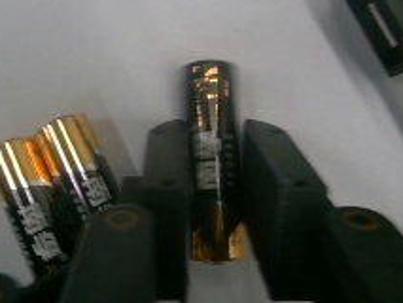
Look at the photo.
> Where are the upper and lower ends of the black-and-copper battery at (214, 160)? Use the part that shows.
(208, 60) and (221, 262)
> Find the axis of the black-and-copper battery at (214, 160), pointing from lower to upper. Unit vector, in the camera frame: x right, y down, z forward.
(-0.06, -1.00, 0.04)
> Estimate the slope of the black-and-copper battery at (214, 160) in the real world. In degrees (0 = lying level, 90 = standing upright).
2 deg
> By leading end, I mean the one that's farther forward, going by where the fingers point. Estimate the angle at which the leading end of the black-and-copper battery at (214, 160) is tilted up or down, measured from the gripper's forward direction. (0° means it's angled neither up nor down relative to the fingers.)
68 deg up
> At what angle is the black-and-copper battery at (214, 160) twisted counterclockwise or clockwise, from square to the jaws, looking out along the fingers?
4 deg counterclockwise
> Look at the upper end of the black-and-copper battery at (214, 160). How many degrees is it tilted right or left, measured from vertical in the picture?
4 deg left
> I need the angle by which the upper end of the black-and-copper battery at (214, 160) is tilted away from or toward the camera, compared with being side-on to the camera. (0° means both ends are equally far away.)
1 deg away
